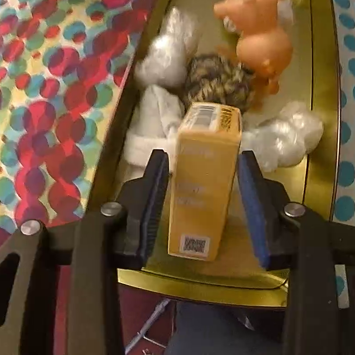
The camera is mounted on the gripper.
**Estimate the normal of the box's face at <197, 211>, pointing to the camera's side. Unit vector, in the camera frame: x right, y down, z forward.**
[-0.10, 0.44, -0.90]

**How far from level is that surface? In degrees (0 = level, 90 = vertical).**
31 deg

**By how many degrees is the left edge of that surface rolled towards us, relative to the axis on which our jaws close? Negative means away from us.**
-1

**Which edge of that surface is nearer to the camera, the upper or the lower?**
upper

